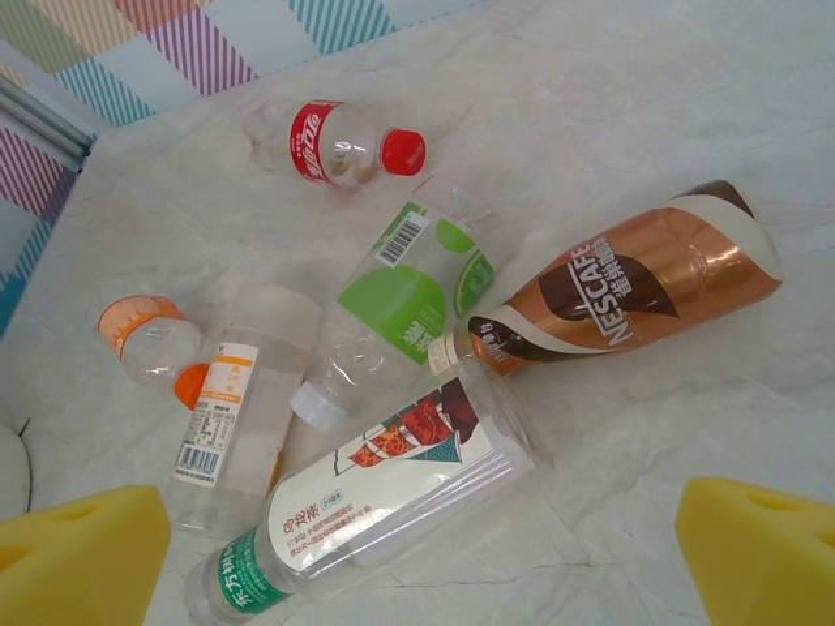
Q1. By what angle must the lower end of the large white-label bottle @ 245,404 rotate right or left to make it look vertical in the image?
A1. Turn it 18° right

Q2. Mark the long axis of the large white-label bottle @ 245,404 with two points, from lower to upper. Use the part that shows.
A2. 202,533 and 284,288

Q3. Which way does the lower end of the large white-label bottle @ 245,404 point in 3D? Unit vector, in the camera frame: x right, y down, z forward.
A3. x=-0.21, y=0.91, z=-0.35

